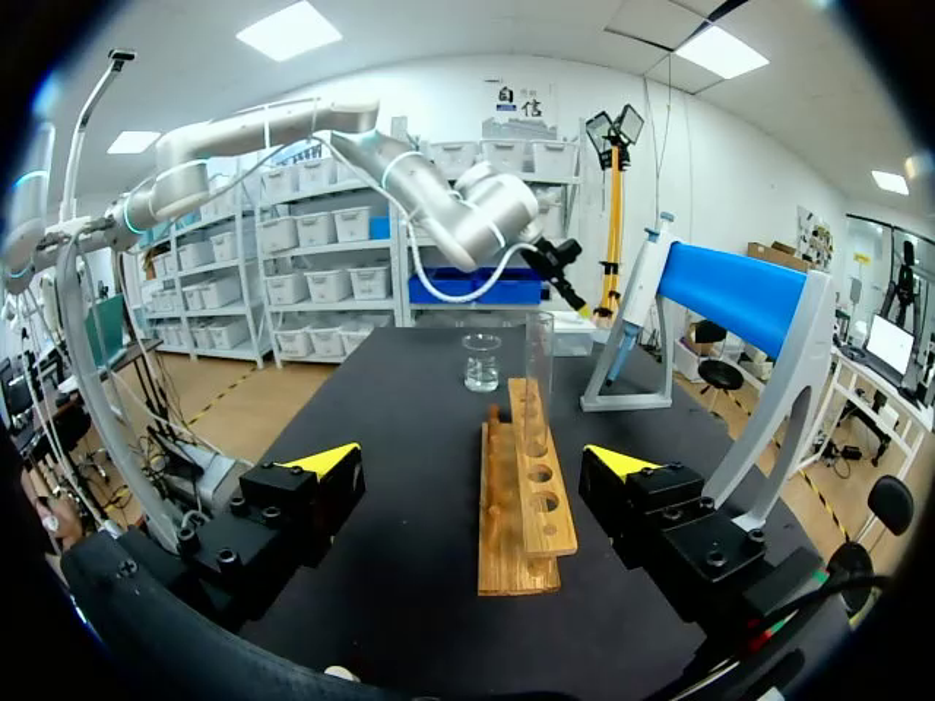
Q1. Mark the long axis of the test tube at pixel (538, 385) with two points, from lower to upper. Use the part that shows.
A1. (532, 456) and (541, 313)

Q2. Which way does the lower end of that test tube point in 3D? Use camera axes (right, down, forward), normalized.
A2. (0.05, 0.92, 0.39)

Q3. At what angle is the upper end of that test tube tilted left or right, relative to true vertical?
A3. 2° left.

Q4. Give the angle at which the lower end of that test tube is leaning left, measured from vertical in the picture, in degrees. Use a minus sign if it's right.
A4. 3

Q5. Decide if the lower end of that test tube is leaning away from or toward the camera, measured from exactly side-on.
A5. Away from the camera.

